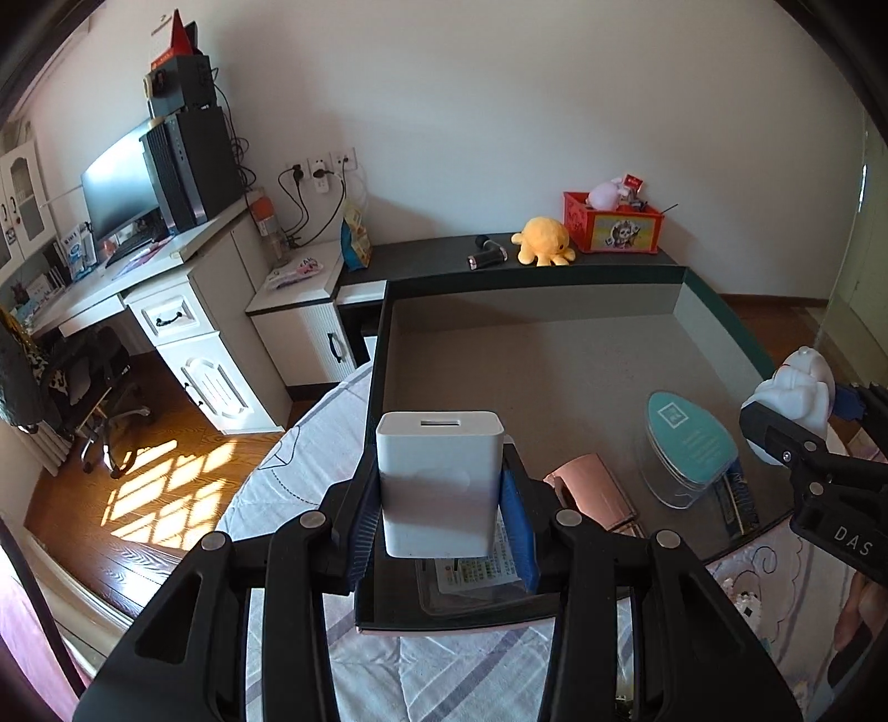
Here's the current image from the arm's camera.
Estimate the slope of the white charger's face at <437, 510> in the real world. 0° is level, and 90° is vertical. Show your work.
Normal (right, down, forward): x=-0.01, y=-0.12, z=-0.99
Up: x=-0.09, y=-0.72, z=-0.69
Result: 39°.
